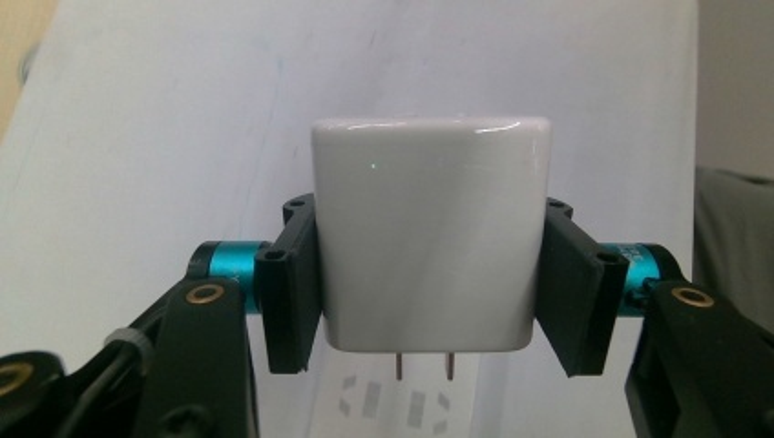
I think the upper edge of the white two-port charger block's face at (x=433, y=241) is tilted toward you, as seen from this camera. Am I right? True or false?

True.

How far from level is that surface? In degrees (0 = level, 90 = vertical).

29 degrees.

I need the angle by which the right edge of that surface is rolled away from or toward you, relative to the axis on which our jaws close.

Toward by 2 degrees.

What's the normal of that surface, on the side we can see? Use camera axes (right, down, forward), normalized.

(-0.03, 0.28, -0.96)

